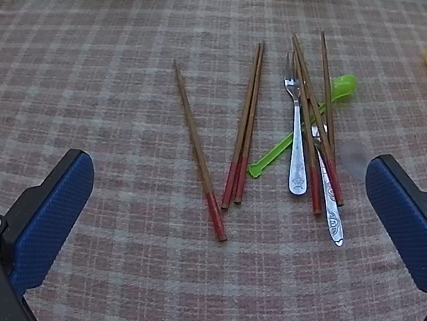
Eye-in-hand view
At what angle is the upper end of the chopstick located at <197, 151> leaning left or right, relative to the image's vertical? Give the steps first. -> Ends: upper <175, 59>; lower <223, 241>
Result: 15 degrees left.
